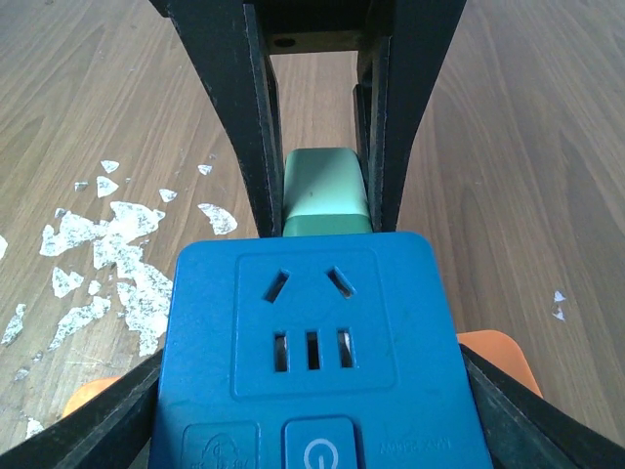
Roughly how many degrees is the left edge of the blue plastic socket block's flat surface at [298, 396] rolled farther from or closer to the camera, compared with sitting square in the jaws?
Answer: closer by 2 degrees
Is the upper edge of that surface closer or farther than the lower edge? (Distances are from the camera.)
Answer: farther
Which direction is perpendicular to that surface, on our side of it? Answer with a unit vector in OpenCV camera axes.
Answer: (0.02, -0.56, -0.83)
